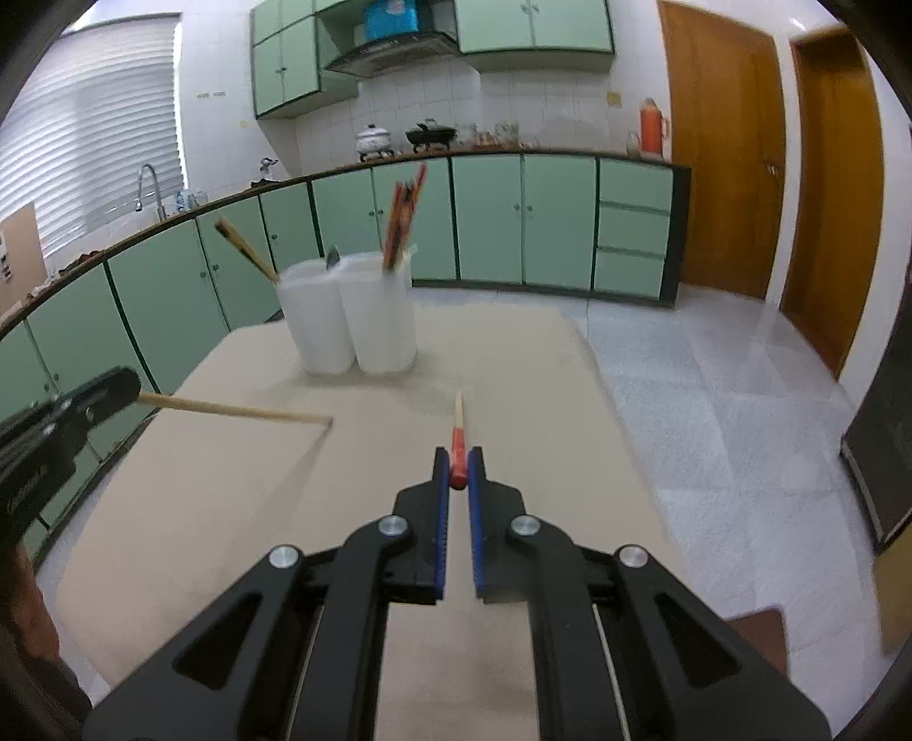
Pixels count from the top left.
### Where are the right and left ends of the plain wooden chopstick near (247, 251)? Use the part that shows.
(279, 281) and (217, 220)

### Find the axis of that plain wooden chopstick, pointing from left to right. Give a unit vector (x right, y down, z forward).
x=0.49, y=0.54, z=0.69

